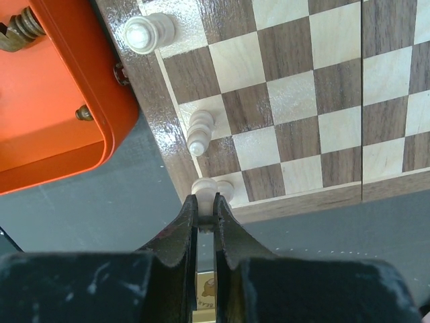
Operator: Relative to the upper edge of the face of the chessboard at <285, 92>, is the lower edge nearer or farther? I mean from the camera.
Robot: Farther
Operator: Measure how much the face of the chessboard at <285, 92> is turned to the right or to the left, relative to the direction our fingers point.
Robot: 3 deg left
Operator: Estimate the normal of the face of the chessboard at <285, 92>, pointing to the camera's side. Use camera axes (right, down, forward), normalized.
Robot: (-0.03, 0.49, -0.87)
